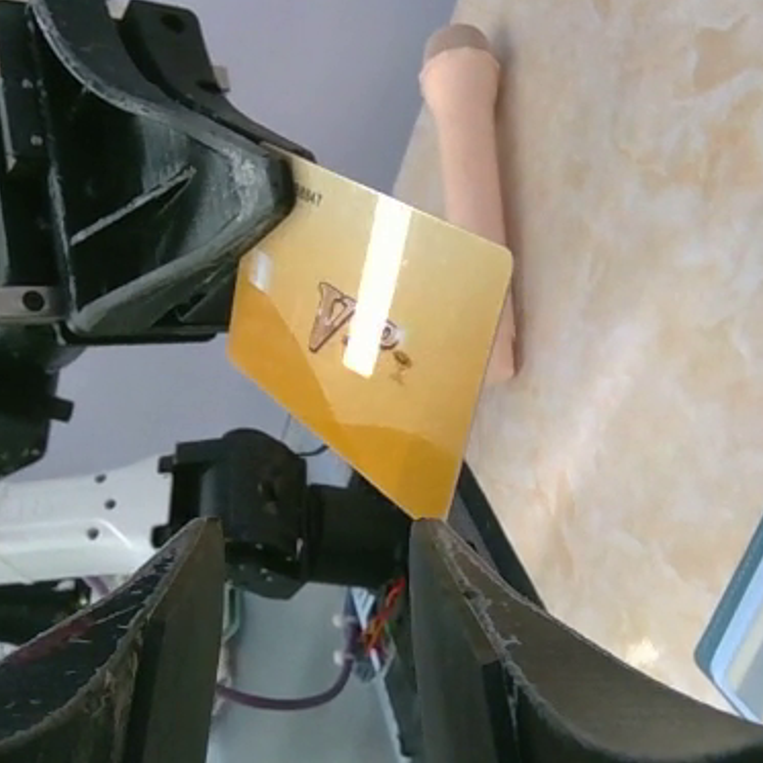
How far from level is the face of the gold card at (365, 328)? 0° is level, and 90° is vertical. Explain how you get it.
Normal (right, down, forward): (-0.78, 0.01, -0.63)
Up: (-0.92, -0.18, -0.36)
Result: 20°.
